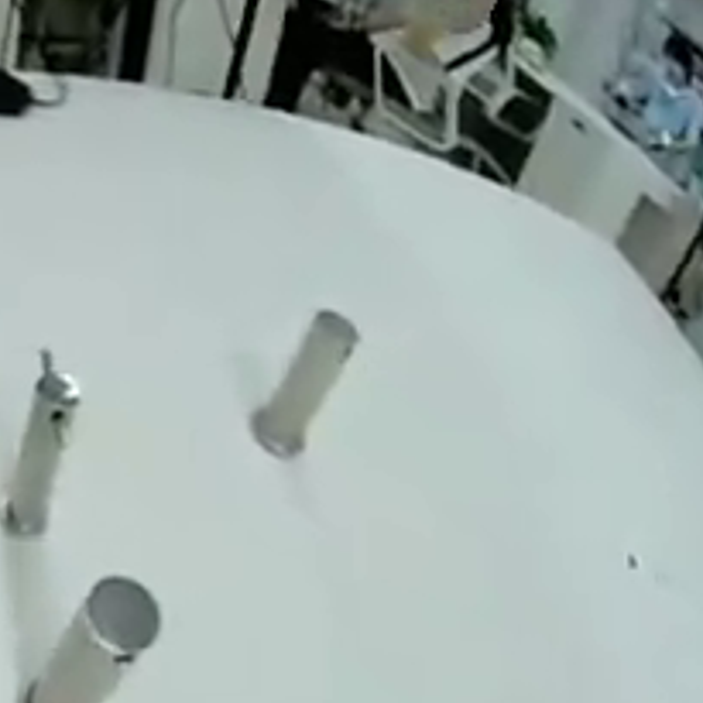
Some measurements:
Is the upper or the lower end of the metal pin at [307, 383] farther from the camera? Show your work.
Ends: upper [343, 317]; lower [268, 447]
Axis, lower to upper (right, down, forward): x=0.49, y=-0.73, z=-0.48
Result: Lower.

